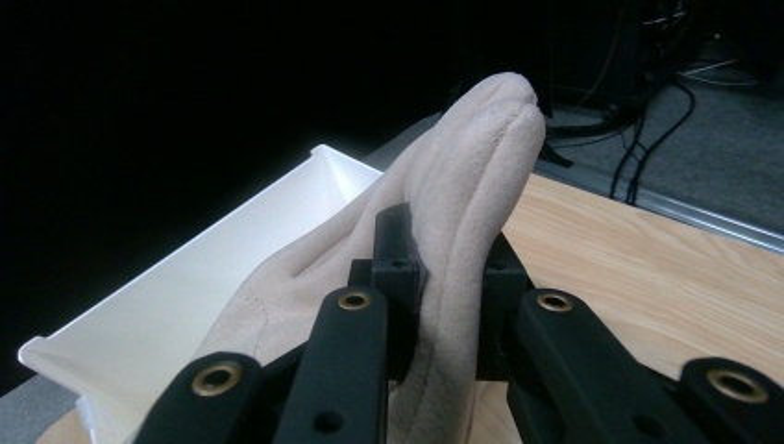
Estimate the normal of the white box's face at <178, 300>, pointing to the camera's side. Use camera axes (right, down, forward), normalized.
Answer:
[0.63, 0.34, -0.70]
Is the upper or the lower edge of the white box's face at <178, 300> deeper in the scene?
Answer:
lower
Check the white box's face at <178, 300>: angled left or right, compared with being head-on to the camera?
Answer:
right
